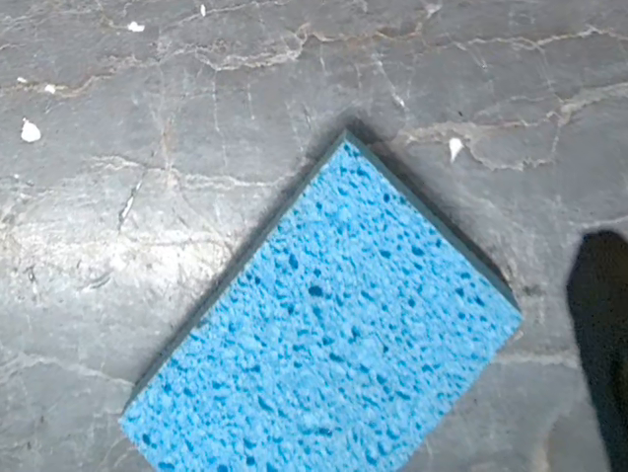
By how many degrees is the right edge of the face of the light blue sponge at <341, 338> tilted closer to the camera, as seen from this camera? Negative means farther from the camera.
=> 0
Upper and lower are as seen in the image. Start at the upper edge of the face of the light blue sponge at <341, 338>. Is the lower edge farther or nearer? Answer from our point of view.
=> Farther.
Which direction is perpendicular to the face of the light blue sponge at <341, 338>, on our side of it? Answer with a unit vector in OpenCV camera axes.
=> x=-0.03, y=0.38, z=-0.92
